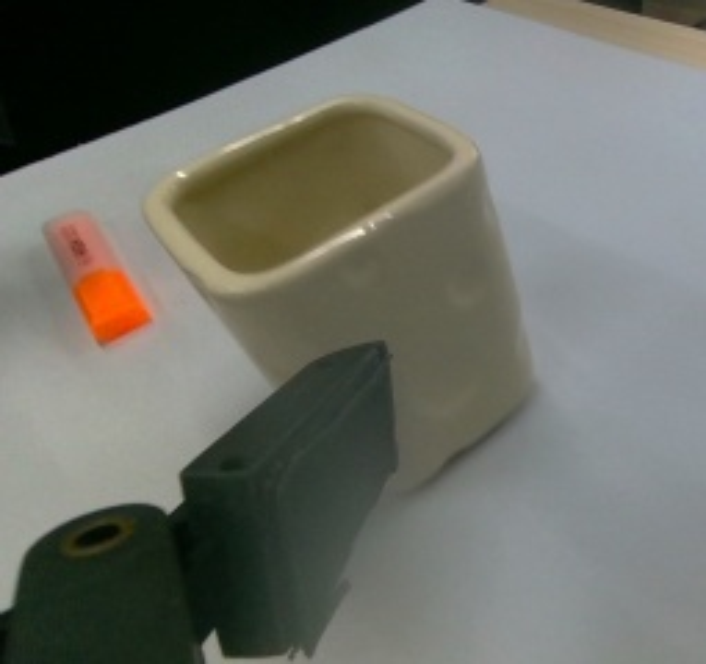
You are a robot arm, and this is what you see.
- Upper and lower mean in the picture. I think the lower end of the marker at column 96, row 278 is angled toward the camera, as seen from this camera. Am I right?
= yes
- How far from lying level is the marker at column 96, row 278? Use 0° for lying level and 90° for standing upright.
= 3 degrees
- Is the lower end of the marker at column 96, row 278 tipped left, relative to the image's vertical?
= no
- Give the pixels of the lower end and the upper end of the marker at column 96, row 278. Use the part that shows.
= column 127, row 336 and column 62, row 215
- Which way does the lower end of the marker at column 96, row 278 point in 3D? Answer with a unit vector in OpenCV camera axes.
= [0.45, 0.53, -0.72]
